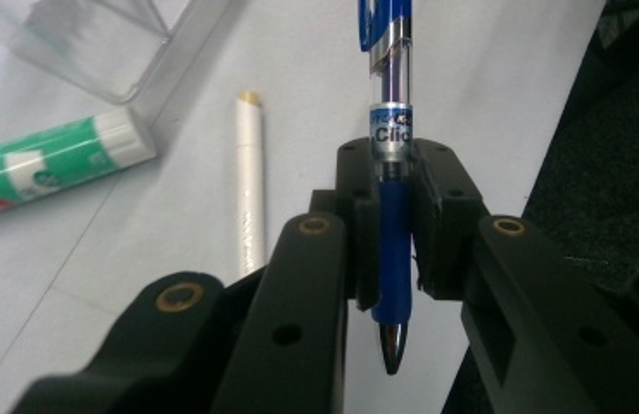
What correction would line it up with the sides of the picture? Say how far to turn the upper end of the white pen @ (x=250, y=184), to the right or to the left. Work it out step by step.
Ends: upper (x=247, y=91); lower (x=253, y=274)
Result: turn it right by 2 degrees
